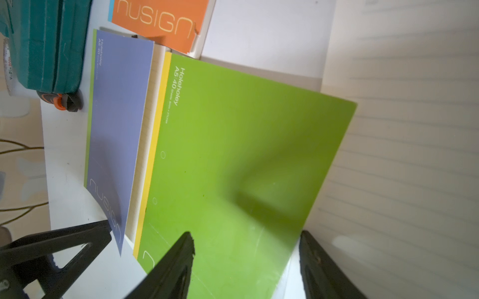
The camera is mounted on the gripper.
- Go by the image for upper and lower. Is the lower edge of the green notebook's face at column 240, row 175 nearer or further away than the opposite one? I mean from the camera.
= Further away
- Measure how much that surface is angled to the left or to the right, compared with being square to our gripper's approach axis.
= 29° left
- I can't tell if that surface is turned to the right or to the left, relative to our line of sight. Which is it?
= Left
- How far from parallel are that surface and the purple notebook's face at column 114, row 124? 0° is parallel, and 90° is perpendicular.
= 5°
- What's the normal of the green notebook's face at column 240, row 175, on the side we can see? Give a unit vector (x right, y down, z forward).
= (-0.47, 0.10, -0.88)
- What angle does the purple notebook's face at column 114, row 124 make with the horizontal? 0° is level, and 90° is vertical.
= 4°
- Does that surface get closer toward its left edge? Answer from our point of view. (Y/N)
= N
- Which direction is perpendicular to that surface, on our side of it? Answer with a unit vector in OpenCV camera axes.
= (-0.53, 0.06, -0.85)
